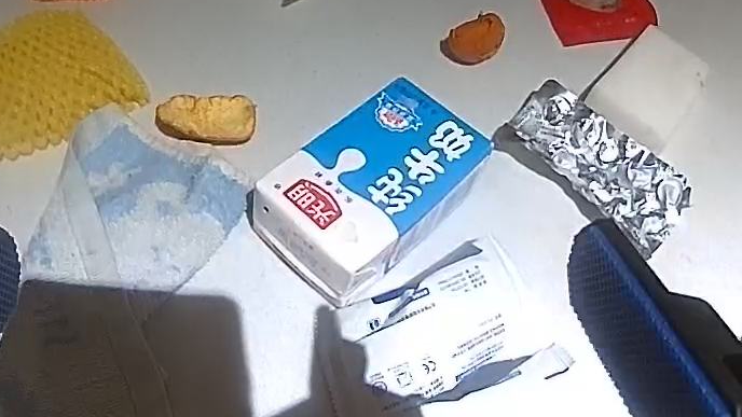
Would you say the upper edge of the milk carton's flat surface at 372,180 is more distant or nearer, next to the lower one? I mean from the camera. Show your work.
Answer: Normal (right, down, forward): [0.16, -0.53, -0.83]
Result: more distant
